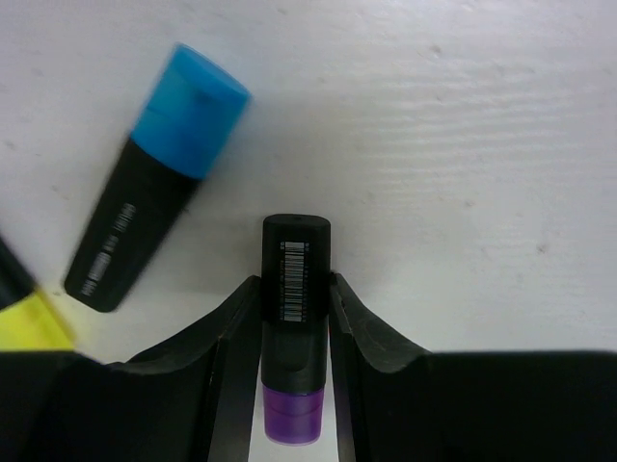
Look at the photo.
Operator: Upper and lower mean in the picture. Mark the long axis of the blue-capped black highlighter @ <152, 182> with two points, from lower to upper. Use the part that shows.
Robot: <86, 306> and <216, 64>
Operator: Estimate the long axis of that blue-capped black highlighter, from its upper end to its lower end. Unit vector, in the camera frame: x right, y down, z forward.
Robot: [-0.58, 0.72, 0.39]
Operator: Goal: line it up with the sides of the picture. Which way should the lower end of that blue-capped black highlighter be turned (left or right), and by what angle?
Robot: turn it right by 28°
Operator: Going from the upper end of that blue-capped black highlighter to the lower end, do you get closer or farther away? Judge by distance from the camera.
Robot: farther away
